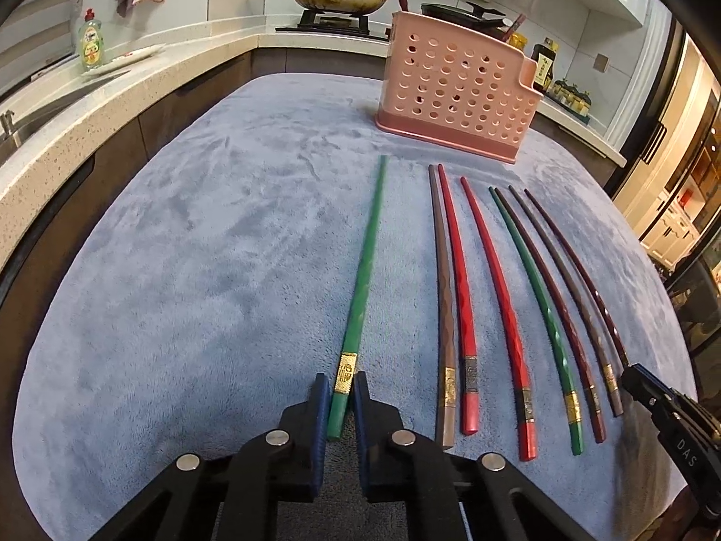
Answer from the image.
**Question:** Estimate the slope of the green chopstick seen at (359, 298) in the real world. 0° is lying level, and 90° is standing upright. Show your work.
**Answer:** Ends: lower (332, 440); upper (384, 155)
Axis, upper to lower (right, down, forward): x=-0.14, y=0.74, z=-0.66
Up: x=0.16, y=-0.63, z=-0.76
Result: 1°

